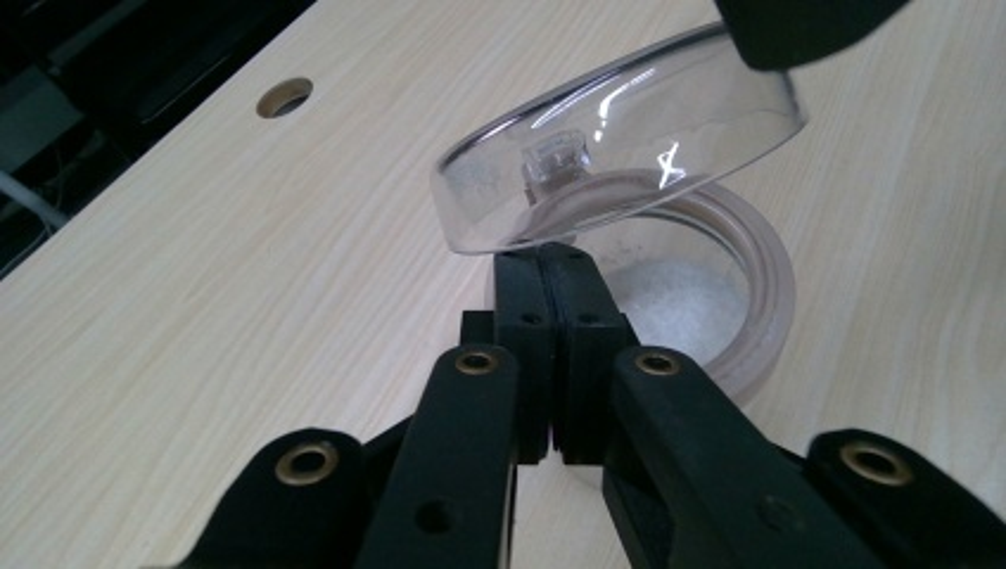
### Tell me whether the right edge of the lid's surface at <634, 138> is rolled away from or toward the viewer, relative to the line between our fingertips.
Toward.

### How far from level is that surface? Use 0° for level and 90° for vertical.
41 degrees.

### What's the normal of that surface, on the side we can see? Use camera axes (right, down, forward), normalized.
[-0.28, 0.15, -0.95]

